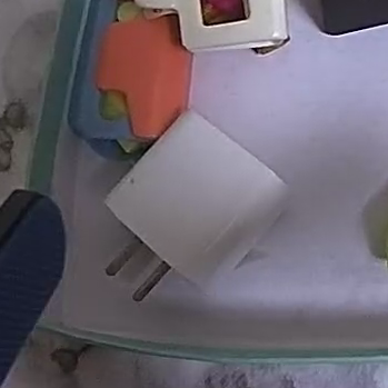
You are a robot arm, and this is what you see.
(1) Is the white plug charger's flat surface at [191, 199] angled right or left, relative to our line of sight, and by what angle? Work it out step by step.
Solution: Normal (right, down, forward): [-0.19, -0.30, -0.94]
Result: Left by 12°
